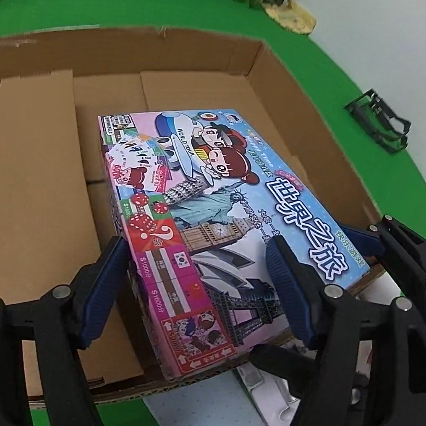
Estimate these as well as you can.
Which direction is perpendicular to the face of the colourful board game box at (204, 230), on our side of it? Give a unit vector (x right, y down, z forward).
(0.25, -0.57, -0.78)
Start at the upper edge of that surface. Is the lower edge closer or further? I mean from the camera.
closer
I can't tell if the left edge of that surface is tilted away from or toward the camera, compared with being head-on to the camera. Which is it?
toward the camera
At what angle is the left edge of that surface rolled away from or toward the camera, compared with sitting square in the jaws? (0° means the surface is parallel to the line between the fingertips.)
toward the camera by 11 degrees
